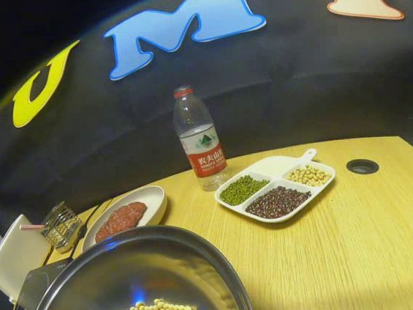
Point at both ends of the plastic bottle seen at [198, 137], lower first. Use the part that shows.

[219, 188] and [180, 87]

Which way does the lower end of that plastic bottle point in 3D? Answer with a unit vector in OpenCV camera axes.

x=0.35, y=0.92, z=0.19

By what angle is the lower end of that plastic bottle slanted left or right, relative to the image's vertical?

right by 21°

